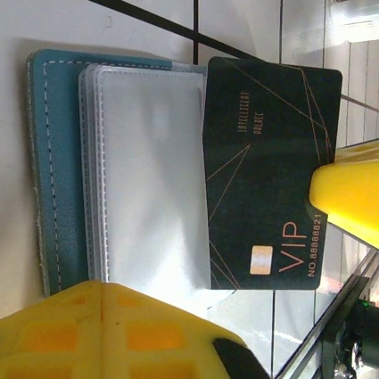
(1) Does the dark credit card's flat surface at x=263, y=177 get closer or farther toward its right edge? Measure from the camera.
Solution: Farther
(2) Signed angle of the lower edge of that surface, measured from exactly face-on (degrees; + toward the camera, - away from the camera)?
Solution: -7
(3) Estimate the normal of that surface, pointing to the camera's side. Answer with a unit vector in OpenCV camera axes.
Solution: [0.34, 0.14, -0.93]
